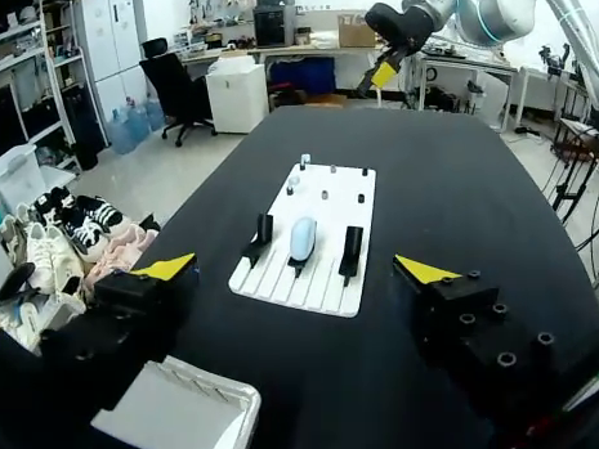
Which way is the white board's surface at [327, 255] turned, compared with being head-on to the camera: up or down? Up.
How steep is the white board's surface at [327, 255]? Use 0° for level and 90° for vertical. 0 deg.
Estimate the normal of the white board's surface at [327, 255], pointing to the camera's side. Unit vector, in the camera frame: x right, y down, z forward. x=-0.07, y=-0.72, z=-0.69
